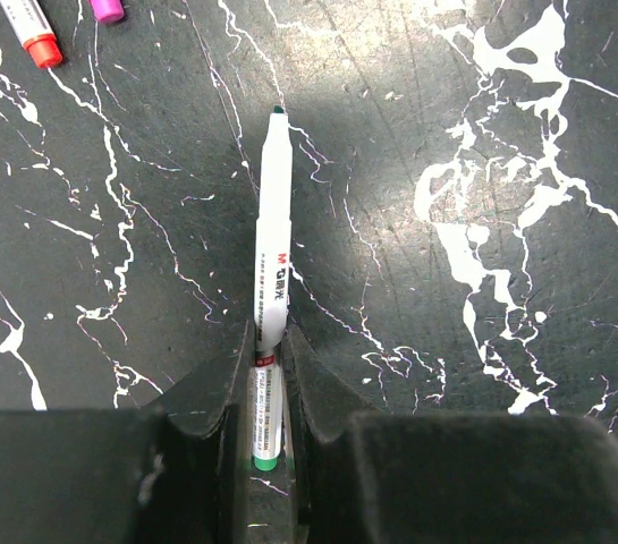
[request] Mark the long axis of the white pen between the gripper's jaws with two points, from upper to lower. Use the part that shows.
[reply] (x=277, y=107) and (x=266, y=469)
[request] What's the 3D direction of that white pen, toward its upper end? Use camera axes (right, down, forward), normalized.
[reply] x=0.06, y=-0.91, z=-0.41
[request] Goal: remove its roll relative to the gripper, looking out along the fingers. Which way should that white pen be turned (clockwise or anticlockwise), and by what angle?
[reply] turn it anticlockwise by 2 degrees
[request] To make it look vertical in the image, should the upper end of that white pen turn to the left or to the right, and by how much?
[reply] turn it left by 2 degrees
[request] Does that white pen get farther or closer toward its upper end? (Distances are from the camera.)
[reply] closer
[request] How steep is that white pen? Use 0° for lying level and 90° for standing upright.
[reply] 5 degrees
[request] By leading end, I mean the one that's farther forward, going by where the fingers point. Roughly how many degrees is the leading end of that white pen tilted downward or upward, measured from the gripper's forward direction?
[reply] up by 65 degrees
